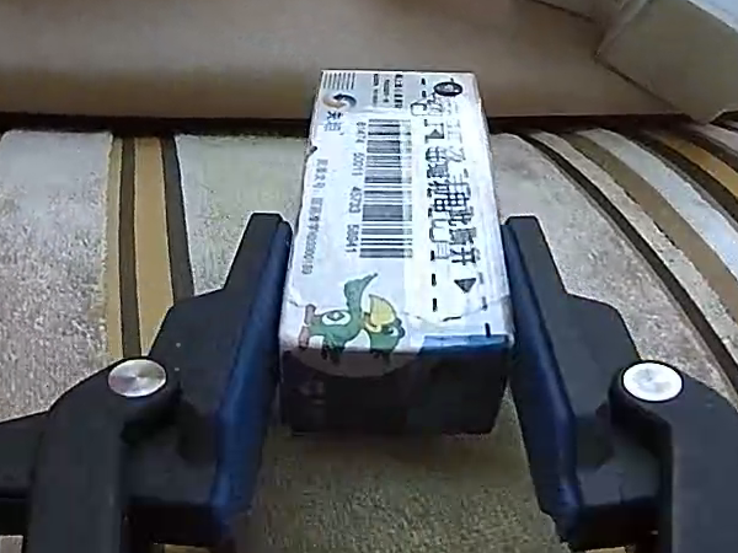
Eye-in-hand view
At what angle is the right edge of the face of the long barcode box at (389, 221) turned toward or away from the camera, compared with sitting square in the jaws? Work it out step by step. Normal (right, down, forward): x=-0.01, y=-0.67, z=-0.74
Line between the fingertips: x=1.00, y=0.01, z=-0.01
Result: 0 degrees
